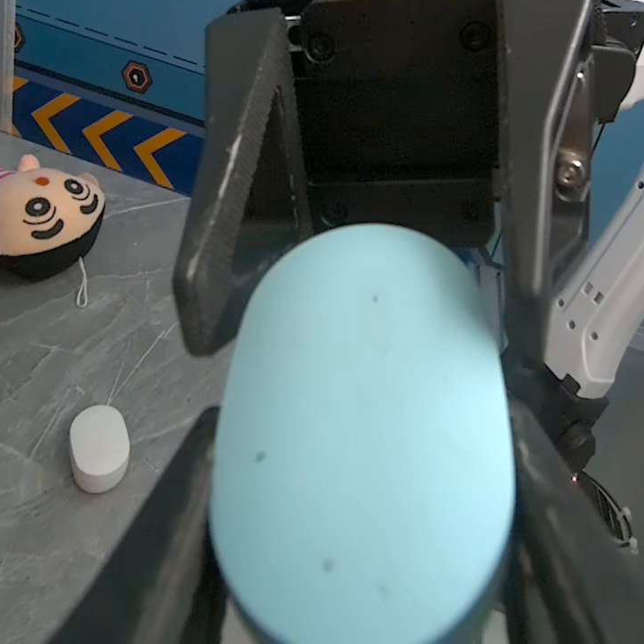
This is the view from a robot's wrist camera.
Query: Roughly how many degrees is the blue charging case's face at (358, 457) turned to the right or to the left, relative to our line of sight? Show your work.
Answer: Normal (right, down, forward): x=-0.07, y=-0.47, z=-0.88
Result: To the left by 1 degree
